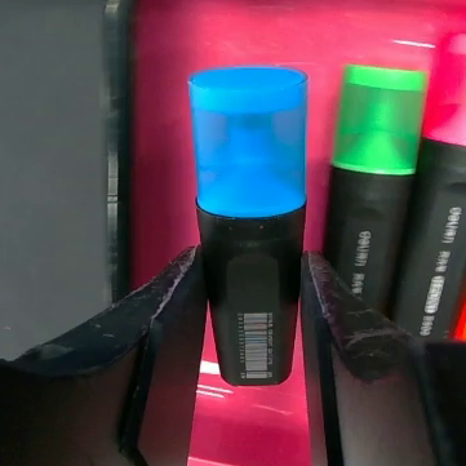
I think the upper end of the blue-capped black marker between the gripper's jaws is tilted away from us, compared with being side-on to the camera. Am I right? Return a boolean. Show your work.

Ends: upper (253, 67); lower (251, 384)
Axis, lower to upper (right, down, forward): [-0.02, -0.80, -0.59]
Result: False

